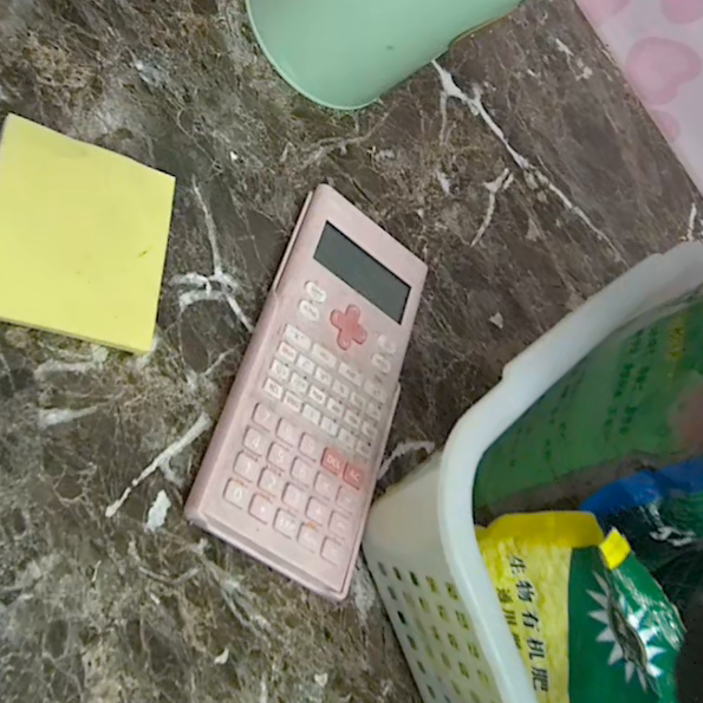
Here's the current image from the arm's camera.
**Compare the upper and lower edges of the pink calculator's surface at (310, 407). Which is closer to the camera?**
the lower edge

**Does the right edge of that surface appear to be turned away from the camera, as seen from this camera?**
yes

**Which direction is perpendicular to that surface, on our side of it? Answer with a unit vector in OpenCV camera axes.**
[0.60, -0.18, -0.77]

